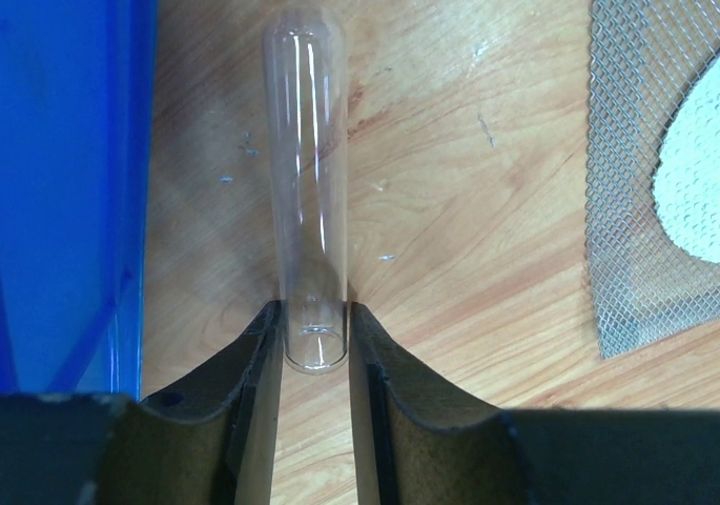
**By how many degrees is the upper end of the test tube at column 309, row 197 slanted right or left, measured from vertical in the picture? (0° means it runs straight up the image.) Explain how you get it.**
Ends: upper column 303, row 3; lower column 315, row 373
Result: left by 2 degrees

